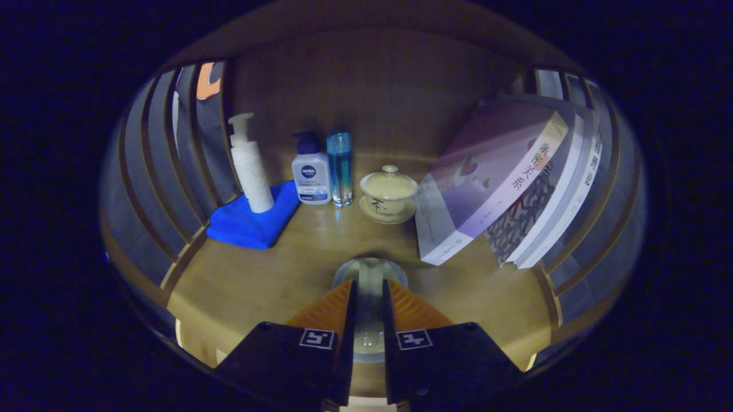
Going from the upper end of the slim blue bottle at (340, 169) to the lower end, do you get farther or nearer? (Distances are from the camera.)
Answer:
Farther
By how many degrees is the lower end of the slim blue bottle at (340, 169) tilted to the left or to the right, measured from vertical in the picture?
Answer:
3 degrees right
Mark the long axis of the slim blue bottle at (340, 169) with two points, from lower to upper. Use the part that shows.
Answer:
(343, 207) and (339, 132)
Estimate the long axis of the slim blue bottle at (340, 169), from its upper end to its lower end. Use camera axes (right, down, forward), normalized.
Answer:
(-0.03, 0.75, 0.66)
